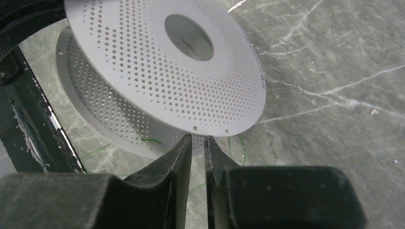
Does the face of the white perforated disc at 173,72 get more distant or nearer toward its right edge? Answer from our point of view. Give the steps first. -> Normal (right, down, forward): x=0.57, y=-0.40, z=-0.72
Result: More distant
